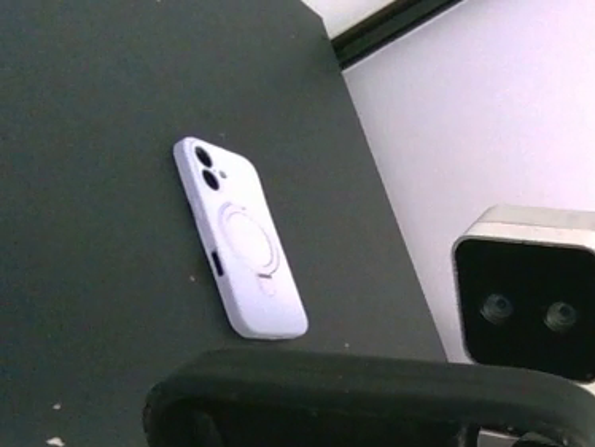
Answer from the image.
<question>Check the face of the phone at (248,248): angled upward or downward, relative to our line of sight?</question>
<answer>upward</answer>
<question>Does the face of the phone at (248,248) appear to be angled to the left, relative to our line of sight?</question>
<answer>nope</answer>
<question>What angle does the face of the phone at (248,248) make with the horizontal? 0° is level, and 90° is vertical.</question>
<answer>1 degree</answer>
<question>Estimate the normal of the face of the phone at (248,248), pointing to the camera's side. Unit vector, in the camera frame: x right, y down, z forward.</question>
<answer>(0.76, -0.43, -0.49)</answer>
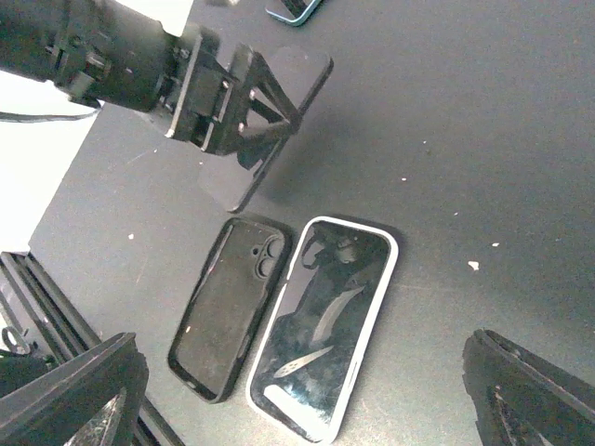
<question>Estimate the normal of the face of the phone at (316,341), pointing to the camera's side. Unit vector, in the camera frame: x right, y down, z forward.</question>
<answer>(-0.55, -0.30, -0.78)</answer>
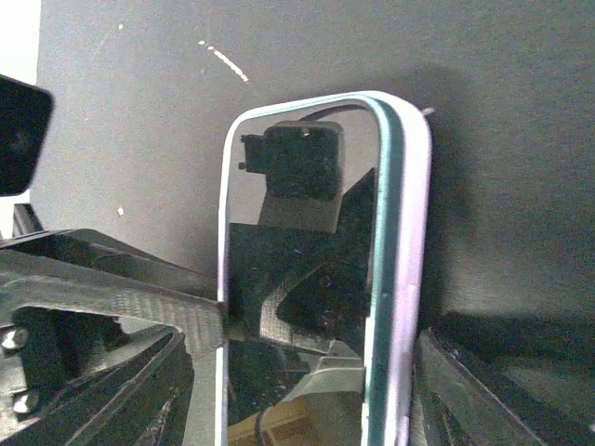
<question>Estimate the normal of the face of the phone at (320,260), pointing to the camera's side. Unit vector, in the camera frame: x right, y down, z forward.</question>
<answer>(-0.70, 0.04, -0.71)</answer>
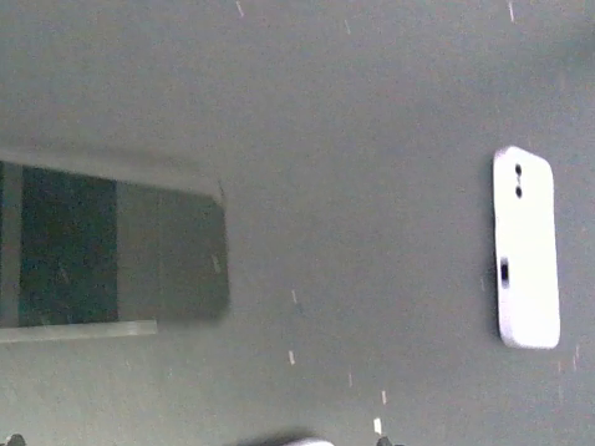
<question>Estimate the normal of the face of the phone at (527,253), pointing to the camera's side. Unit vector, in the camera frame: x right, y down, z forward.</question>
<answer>(0.66, -0.20, -0.73)</answer>
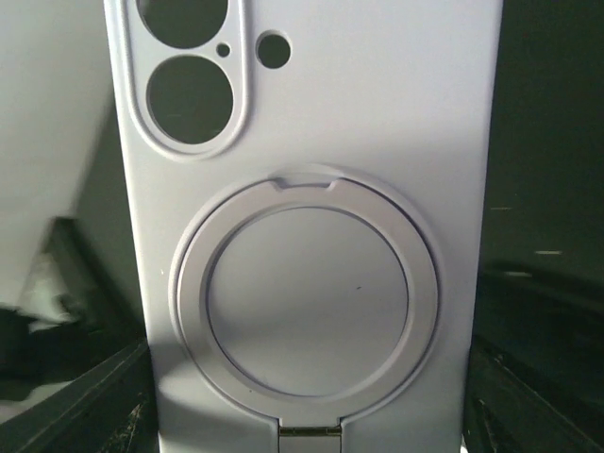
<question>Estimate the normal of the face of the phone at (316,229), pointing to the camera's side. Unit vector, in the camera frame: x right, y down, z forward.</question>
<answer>(-0.02, 0.18, -0.98)</answer>
